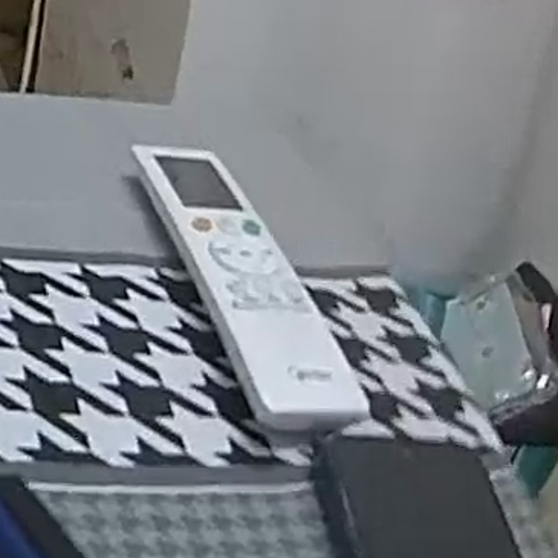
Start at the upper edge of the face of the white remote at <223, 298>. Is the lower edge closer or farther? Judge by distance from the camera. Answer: Closer.
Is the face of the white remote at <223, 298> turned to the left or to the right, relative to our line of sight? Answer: Right.
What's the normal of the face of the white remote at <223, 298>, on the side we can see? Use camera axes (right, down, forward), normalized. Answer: (0.30, -0.82, -0.48)
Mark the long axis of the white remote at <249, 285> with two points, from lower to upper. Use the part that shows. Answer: <331, 443> and <155, 133>
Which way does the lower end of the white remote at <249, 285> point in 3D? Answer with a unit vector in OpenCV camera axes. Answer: (0.40, 0.57, -0.71)
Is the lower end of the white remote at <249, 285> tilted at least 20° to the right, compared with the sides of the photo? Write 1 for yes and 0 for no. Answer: 1
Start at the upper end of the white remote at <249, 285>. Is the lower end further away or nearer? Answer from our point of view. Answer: Nearer.
